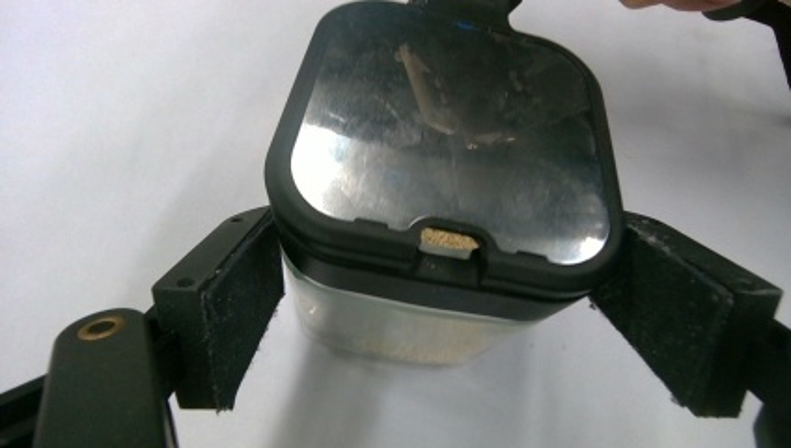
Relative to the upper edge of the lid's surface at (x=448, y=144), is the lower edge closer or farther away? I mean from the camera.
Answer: closer
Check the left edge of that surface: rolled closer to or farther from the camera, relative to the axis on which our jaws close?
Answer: closer
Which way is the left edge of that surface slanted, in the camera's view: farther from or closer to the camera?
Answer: closer
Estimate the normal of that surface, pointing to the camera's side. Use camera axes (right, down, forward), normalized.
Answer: (0.15, -0.45, -0.88)
